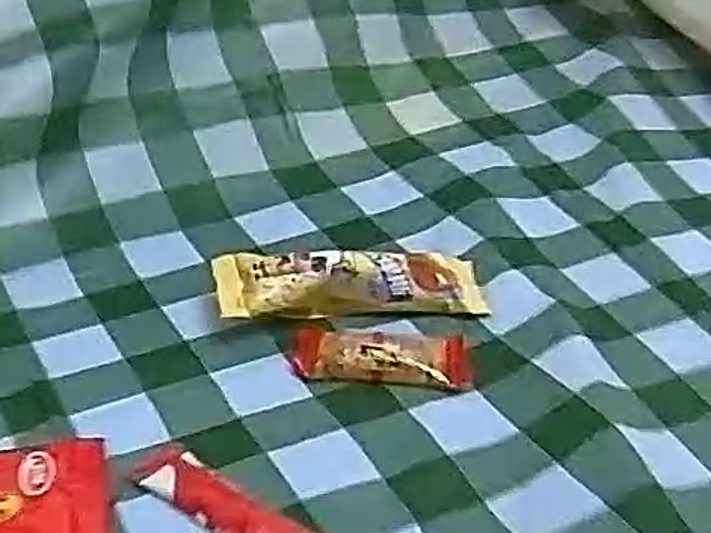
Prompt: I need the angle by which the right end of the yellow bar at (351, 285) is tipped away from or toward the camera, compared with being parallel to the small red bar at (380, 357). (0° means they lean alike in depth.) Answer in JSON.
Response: {"direction": "away", "degrees": 17}

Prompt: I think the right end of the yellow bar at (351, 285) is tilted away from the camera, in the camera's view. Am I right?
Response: Yes

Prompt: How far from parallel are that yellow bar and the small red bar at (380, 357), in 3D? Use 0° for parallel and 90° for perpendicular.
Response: 18 deg

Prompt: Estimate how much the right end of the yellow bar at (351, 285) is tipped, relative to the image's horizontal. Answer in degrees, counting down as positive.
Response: -1

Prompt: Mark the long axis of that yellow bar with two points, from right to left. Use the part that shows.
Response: (489, 283) and (213, 290)

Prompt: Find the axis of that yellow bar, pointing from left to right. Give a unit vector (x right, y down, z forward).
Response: x=0.97, y=-0.03, z=0.23

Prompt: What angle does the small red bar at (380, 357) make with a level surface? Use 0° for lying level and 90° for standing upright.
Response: 1 deg

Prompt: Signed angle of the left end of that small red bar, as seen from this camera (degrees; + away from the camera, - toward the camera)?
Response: 3

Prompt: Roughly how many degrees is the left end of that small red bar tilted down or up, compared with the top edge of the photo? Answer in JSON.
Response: {"direction": "up", "degrees": 4}

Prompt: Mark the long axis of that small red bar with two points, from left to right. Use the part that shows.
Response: (284, 351) and (477, 363)

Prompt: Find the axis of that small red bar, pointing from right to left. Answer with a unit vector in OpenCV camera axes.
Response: x=-1.00, y=-0.03, z=0.07

